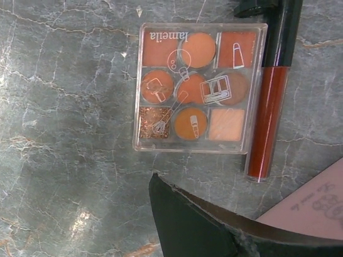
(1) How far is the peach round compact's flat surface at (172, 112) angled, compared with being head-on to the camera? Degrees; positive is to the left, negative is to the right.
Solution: -17
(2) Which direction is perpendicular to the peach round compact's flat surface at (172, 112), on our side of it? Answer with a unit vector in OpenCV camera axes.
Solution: (0.28, 0.19, -0.94)
